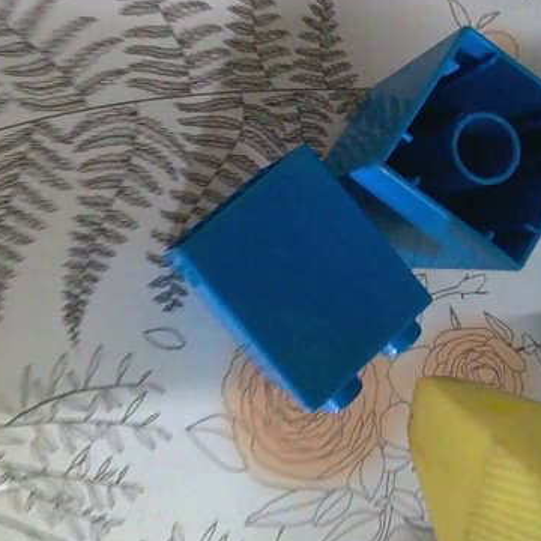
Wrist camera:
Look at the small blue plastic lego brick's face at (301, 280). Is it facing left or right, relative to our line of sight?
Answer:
right
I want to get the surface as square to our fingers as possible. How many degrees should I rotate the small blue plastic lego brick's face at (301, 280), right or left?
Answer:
turn it left by 7 deg
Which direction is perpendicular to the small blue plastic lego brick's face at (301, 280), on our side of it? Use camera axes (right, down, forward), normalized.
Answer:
(0.24, 0.02, -0.97)
